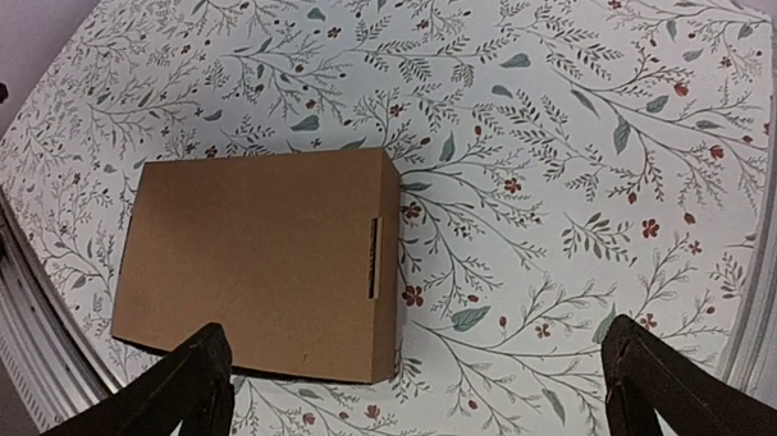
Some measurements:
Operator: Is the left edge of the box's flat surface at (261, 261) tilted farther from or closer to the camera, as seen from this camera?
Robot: farther from the camera
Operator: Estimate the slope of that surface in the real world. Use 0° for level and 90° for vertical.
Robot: 0°
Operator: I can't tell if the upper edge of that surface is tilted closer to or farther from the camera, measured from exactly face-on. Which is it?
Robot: farther from the camera
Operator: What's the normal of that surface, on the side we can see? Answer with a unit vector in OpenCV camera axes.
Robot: (-0.25, -0.29, -0.92)
